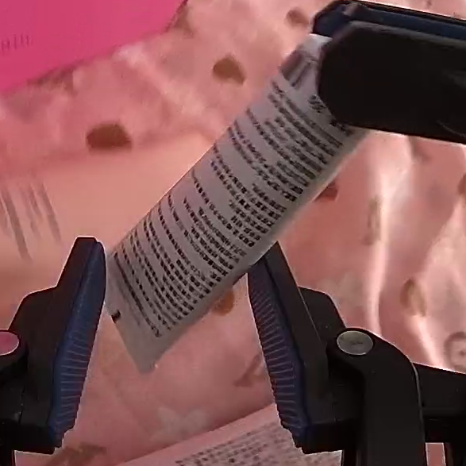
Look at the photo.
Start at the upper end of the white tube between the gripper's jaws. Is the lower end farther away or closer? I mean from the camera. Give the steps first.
Ends: lower (108,344); upper (352,56)
Axis, upper to lower (right, down, forward): x=-0.58, y=0.65, z=0.50
Result: Farther away.
